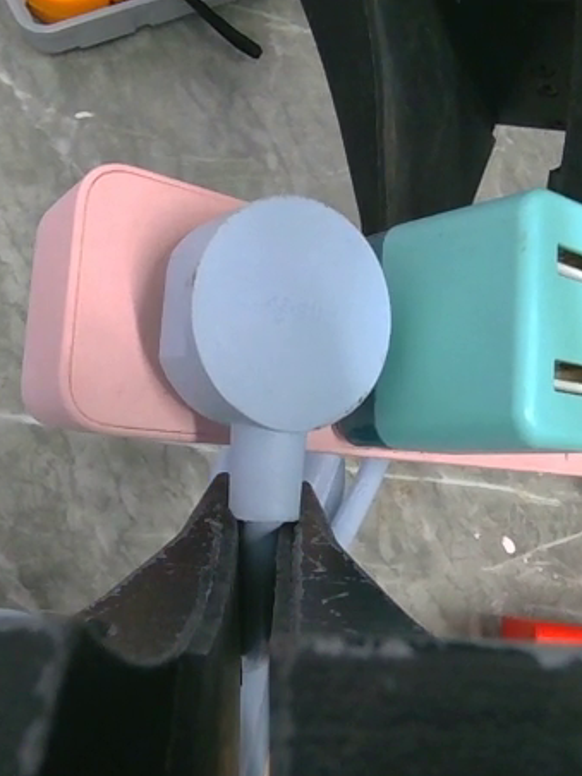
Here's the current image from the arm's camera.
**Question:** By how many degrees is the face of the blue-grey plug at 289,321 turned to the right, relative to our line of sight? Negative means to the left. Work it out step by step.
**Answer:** Normal (right, down, forward): x=0.35, y=-0.01, z=-0.94
Result: 20

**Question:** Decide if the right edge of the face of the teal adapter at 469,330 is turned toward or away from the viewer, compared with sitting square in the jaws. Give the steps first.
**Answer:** Normal (right, down, forward): x=-0.72, y=-0.14, z=-0.68
Line between the fingertips: x=1.00, y=0.01, z=-0.02
Result: toward the viewer

